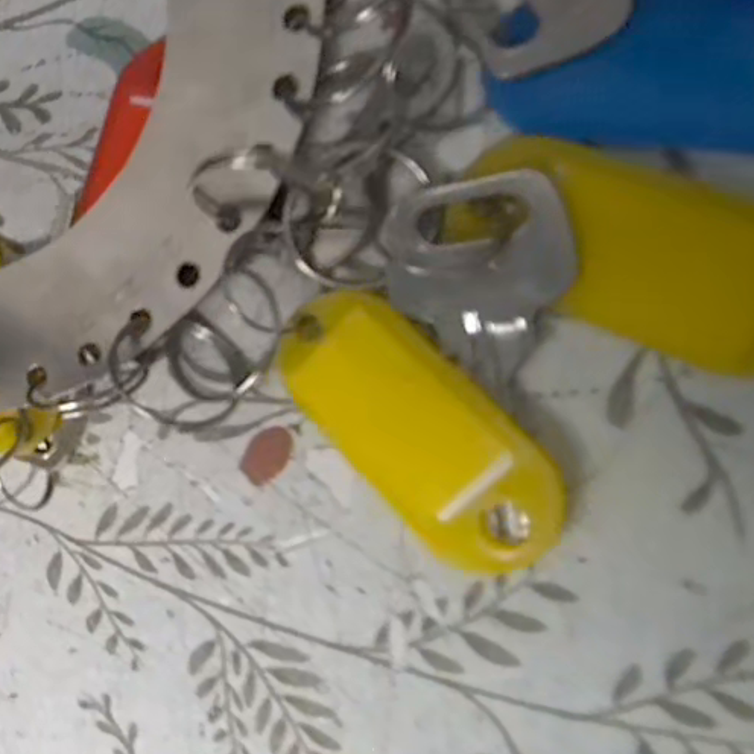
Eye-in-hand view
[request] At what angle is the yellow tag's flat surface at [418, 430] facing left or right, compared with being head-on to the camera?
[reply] Left by 13°.
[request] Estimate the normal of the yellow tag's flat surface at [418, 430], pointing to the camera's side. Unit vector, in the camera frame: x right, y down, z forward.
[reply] x=-0.25, y=0.06, z=-0.97
